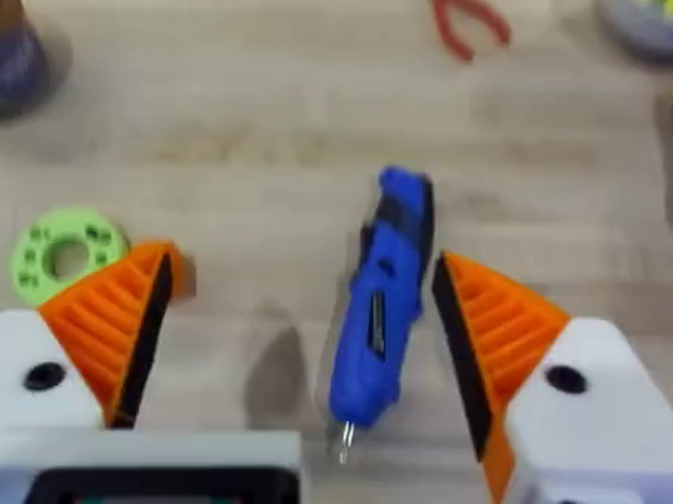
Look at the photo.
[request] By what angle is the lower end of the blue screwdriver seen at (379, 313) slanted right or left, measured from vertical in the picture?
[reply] Left by 14°.
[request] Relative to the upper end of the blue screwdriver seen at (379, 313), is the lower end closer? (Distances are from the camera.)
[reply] Yes.
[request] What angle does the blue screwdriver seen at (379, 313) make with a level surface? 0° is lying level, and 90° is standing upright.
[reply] 1°.
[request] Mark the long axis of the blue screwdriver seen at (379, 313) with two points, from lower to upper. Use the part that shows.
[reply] (341, 462) and (416, 171)
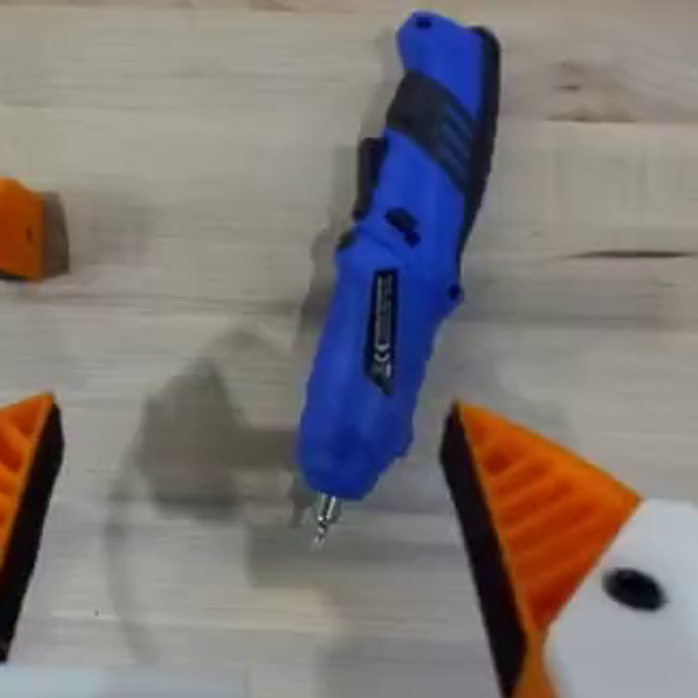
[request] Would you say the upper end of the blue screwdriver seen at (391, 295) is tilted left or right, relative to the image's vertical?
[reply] Right.
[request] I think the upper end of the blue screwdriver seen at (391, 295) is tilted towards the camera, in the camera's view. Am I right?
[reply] No.
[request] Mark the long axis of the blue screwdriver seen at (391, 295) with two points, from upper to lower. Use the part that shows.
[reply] (470, 20) and (320, 544)
